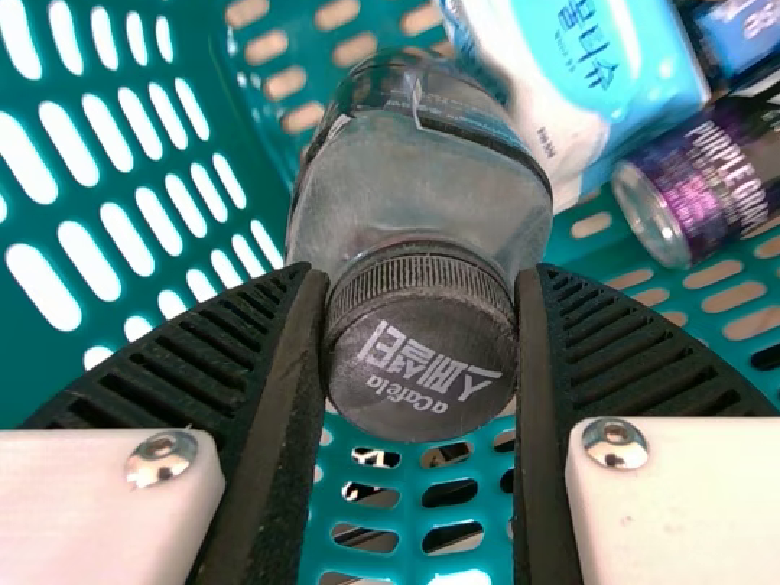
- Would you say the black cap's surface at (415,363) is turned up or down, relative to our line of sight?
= Down
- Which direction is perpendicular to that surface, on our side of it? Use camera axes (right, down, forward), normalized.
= [-0.02, 0.50, -0.86]
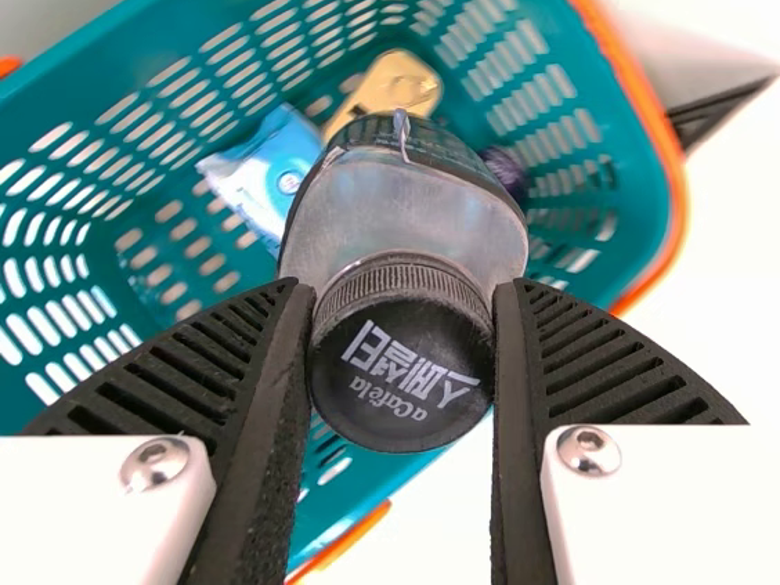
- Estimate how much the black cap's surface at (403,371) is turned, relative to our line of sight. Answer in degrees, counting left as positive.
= -3
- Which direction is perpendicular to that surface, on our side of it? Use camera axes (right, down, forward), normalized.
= [0.01, 0.39, -0.92]
